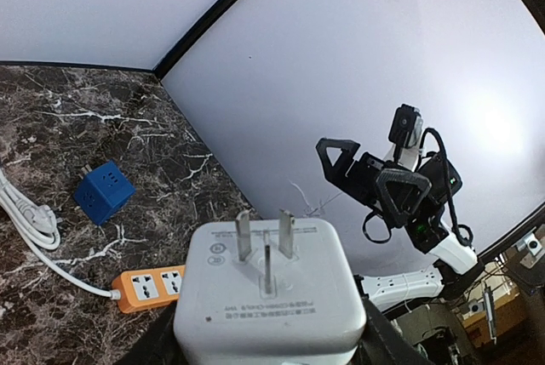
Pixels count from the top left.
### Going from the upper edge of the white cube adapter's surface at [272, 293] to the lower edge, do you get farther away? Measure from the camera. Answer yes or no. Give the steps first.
Normal (right, down, forward): [0.01, -0.84, -0.55]
Result: no

